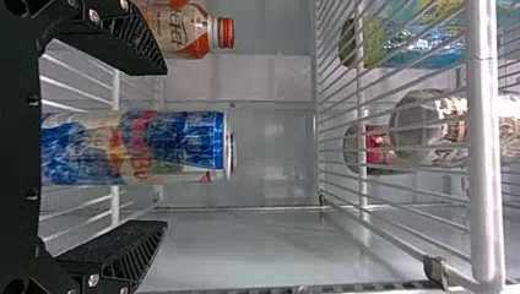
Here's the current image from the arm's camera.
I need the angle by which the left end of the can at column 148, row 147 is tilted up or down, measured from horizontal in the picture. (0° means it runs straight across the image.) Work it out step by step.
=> Ends: left column 41, row 151; right column 232, row 143
Result: 3° down.
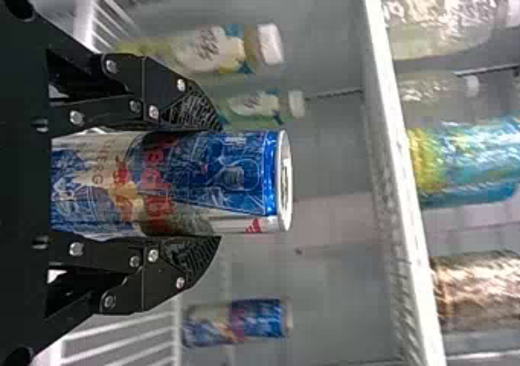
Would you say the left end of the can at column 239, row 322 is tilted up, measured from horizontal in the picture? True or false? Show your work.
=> Ends: left column 182, row 330; right column 291, row 314
Result: False.
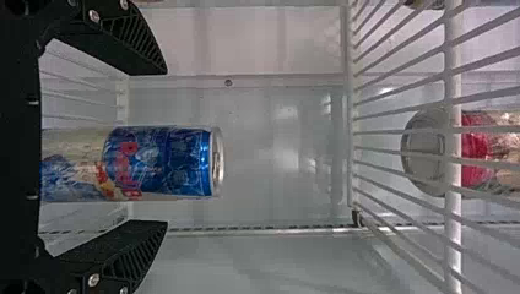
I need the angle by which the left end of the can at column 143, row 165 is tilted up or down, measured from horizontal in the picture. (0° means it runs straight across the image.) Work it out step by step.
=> Ends: left column 40, row 162; right column 223, row 167
Result: 2° up.
